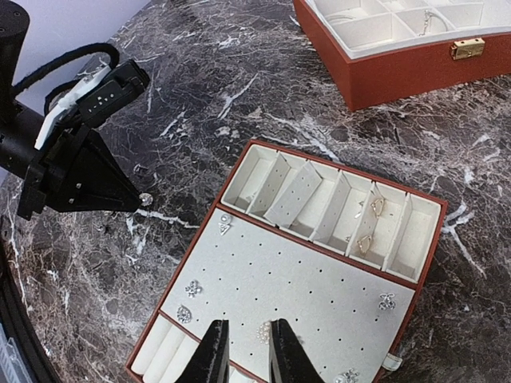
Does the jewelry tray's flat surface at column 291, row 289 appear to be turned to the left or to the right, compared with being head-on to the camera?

Left

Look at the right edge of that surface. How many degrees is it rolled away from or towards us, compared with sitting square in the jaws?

Towards by 19°

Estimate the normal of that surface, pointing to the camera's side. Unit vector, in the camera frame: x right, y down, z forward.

(-0.31, -0.42, -0.85)

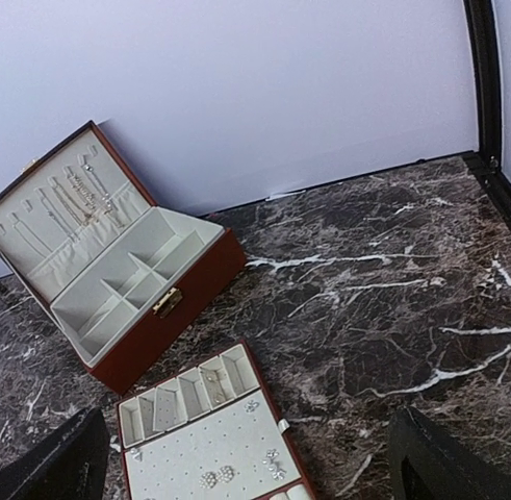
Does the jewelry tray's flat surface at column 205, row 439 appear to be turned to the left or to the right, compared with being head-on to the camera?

Left

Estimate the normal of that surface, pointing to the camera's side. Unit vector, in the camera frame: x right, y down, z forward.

(-0.37, -0.71, -0.60)

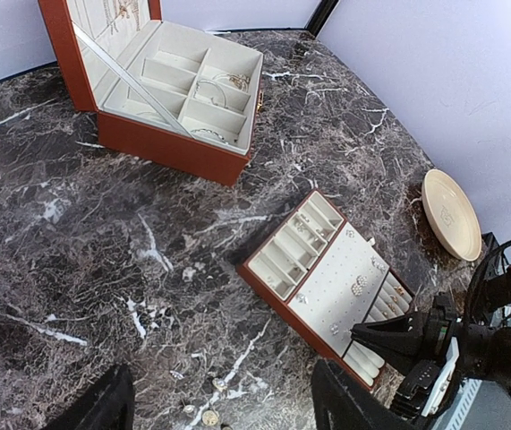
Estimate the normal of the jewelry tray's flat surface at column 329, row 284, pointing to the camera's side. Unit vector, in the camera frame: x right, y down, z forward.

(0.37, -0.45, -0.81)

